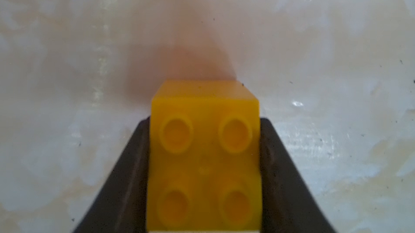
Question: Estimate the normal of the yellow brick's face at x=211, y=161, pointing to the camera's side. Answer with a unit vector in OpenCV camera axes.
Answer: [0.06, 0.22, -0.97]

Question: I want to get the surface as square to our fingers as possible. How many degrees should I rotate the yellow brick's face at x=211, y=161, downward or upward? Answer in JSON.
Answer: {"turn": "down", "degrees": 40}

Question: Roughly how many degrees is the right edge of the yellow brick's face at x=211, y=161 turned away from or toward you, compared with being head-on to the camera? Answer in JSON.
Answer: {"direction": "away", "degrees": 5}

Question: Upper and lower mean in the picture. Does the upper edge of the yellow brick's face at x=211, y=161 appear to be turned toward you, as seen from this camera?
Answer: Yep.

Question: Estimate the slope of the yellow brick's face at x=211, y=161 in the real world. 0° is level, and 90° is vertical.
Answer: 16 degrees.

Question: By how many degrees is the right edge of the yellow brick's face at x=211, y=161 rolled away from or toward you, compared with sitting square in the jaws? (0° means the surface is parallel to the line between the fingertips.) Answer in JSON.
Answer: {"direction": "away", "degrees": 3}

